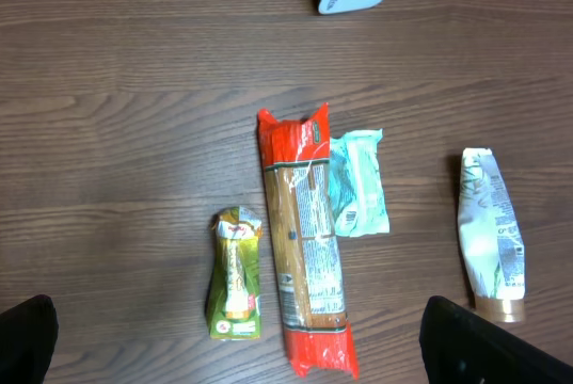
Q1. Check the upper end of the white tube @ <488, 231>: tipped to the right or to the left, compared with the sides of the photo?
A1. Left

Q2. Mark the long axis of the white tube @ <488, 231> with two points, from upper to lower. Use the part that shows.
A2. <473, 147> and <505, 321>

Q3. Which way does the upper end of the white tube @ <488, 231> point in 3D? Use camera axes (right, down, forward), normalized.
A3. [-0.14, -0.99, 0.05]

